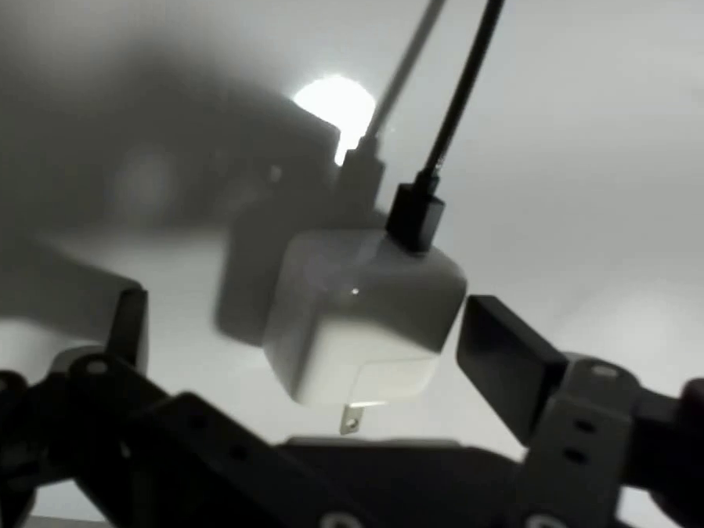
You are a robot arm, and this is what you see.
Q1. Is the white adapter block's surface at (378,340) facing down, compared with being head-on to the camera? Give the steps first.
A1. Normal (right, down, forward): x=0.45, y=0.48, z=-0.75
Result: yes

